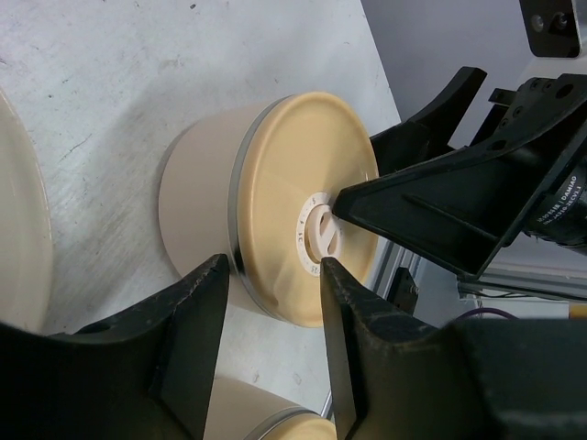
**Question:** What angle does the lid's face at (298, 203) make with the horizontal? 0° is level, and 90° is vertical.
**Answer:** 1°

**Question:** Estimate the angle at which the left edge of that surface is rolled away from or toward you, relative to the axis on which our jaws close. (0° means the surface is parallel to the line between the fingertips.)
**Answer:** toward by 50°

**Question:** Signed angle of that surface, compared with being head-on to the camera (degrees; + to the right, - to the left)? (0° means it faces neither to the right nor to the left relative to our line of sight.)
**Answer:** 52

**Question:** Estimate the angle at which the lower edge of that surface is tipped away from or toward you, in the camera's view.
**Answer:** away by 2°

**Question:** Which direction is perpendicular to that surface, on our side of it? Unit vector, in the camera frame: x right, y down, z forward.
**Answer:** [0.78, 0.05, -0.63]

